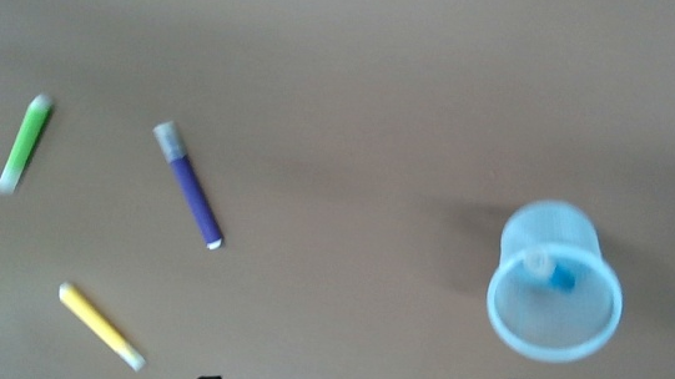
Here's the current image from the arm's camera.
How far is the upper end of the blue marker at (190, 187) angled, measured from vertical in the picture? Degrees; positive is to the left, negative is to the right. 25
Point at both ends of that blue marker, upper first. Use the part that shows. (160, 123) and (219, 247)
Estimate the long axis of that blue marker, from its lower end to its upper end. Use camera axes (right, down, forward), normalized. x=-0.35, y=-0.92, z=-0.17
